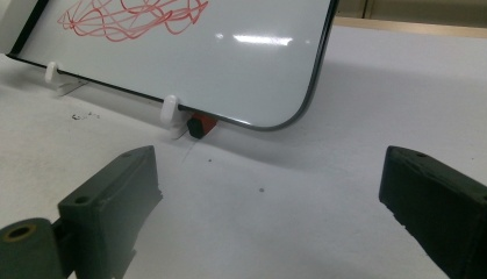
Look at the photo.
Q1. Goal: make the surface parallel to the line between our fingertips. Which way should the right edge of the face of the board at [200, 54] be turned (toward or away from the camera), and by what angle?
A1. Turn it away from the camera by 24°

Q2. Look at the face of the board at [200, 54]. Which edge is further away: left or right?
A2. The left edge

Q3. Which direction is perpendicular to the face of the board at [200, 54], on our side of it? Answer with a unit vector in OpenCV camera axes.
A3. (-0.42, -0.02, -0.91)

